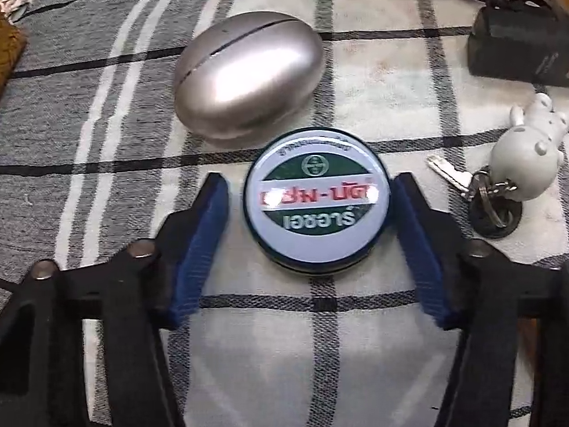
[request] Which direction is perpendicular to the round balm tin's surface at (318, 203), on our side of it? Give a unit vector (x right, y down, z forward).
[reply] [-0.10, -0.20, -0.97]
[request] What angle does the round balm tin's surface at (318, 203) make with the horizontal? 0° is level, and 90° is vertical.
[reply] 1 degree
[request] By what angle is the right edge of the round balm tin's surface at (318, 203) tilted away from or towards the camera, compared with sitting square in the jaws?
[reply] 3 degrees towards the camera
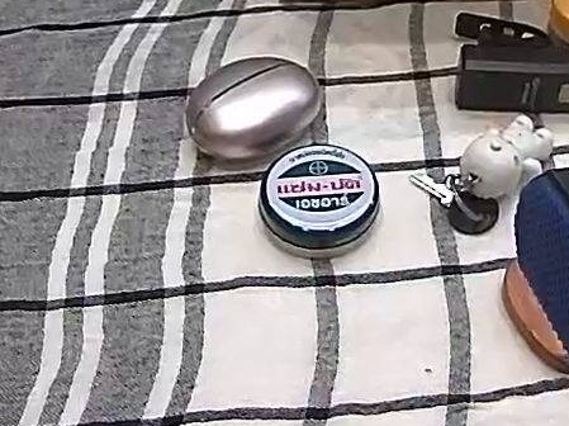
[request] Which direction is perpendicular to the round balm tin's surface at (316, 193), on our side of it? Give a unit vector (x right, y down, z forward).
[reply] [-0.01, -0.57, -0.82]
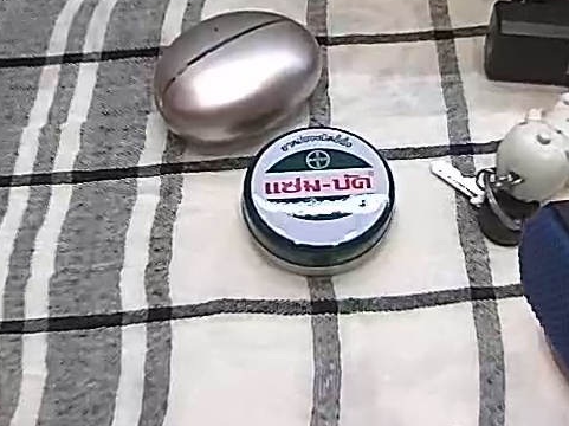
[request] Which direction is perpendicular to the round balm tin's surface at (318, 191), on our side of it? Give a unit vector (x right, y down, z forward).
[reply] [0.00, -0.48, -0.88]
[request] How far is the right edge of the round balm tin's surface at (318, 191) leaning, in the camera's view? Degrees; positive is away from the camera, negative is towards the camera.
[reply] 2
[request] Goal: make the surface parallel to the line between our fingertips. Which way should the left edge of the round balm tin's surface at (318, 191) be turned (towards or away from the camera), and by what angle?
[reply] Turn it 5 degrees towards the camera
